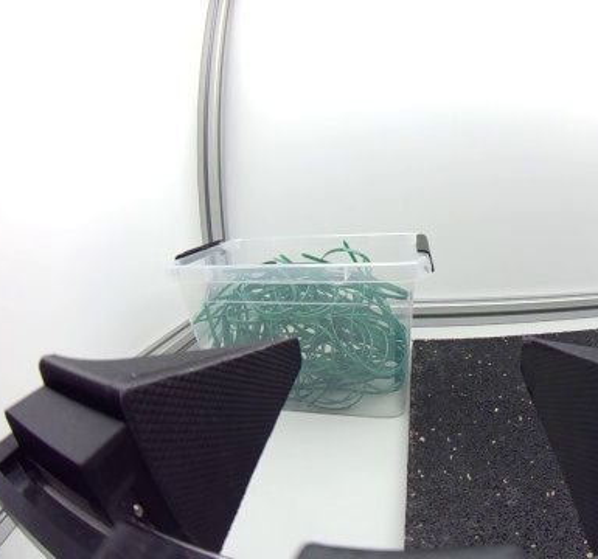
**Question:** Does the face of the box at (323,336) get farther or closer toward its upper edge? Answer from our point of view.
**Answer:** closer

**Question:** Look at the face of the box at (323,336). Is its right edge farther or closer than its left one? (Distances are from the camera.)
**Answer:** closer

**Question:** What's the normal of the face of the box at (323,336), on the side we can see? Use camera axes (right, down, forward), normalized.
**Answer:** [-0.32, 0.36, -0.88]

